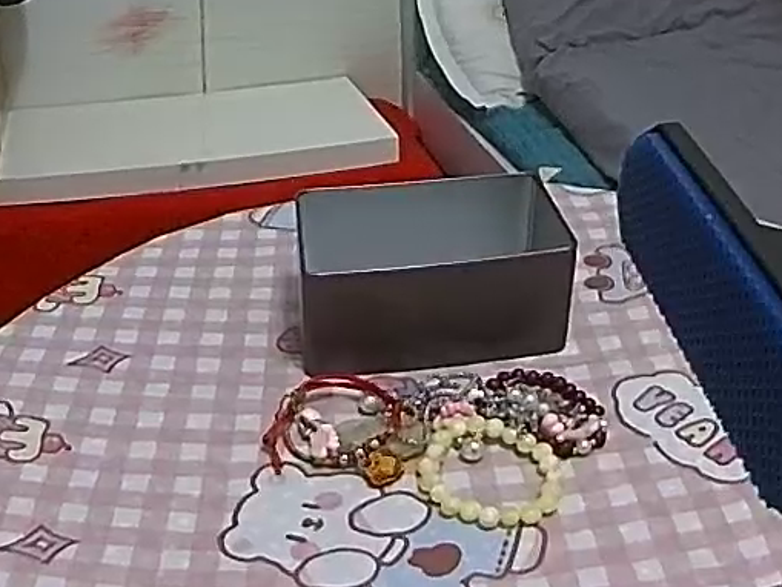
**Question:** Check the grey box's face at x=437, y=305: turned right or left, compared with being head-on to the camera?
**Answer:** Right

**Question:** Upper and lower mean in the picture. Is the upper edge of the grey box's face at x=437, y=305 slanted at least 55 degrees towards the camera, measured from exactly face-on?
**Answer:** No

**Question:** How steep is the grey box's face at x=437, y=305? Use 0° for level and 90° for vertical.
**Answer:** 90 degrees

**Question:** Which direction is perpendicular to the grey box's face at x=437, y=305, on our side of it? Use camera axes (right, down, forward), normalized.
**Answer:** [0.13, 0.55, -0.83]

